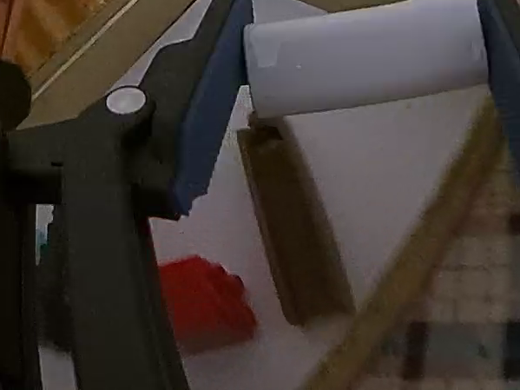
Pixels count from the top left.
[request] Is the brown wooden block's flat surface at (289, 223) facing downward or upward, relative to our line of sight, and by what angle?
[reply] 17° up.
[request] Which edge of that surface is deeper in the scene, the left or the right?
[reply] Left.
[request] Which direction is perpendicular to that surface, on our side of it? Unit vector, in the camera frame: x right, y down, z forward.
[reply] [-0.40, -0.33, -0.86]
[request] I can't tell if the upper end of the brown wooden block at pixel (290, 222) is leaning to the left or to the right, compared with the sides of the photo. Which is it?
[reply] Left.
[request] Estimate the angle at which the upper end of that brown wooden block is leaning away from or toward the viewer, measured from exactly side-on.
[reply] 23° away.
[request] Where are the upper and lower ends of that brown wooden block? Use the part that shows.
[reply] (259, 120) and (325, 320)
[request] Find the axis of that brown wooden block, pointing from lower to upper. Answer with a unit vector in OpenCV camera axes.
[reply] [-0.21, -0.88, 0.43]
